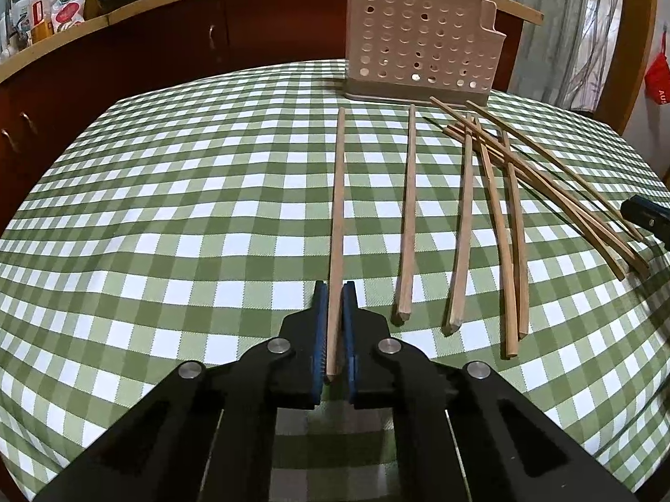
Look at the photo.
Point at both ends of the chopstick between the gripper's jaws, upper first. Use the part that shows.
(341, 107) and (331, 380)
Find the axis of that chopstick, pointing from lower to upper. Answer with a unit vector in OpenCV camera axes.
x=0.03, y=-0.78, z=0.63
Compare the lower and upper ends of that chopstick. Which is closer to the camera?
lower
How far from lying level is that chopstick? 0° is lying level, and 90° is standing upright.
1 degree
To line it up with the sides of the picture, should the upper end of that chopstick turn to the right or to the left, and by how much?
turn it left by 2 degrees
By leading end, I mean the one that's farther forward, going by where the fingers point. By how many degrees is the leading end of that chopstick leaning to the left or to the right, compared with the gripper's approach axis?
right by 2 degrees
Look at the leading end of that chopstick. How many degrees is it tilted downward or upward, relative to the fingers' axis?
up by 30 degrees
